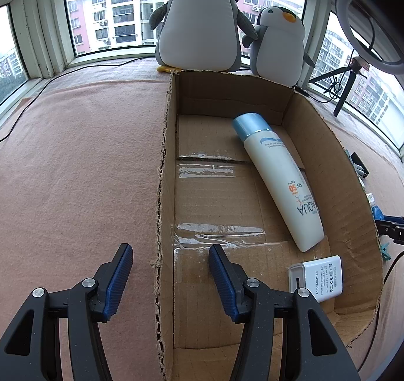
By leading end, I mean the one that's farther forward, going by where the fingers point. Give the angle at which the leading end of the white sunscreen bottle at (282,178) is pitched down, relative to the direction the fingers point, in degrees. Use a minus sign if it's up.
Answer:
-54
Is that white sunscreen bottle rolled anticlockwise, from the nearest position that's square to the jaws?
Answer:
yes
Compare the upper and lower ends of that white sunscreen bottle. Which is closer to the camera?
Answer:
lower
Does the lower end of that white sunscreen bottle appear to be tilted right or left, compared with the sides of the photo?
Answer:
right
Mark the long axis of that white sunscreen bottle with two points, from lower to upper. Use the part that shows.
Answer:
(311,248) and (242,113)
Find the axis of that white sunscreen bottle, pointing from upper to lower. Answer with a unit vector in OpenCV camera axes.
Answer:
x=0.35, y=0.88, z=-0.33
